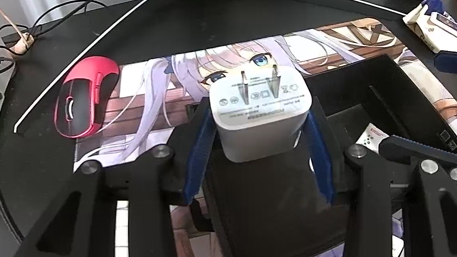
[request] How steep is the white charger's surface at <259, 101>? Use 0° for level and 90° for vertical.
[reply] 11°.
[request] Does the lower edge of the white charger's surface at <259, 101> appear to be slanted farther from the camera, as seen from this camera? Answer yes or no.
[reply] No.
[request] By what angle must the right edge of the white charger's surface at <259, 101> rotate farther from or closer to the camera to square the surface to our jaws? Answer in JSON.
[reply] {"turn": "closer", "degrees": 3}
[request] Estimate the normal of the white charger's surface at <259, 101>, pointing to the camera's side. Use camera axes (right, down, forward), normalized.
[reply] x=-0.04, y=-0.34, z=-0.94
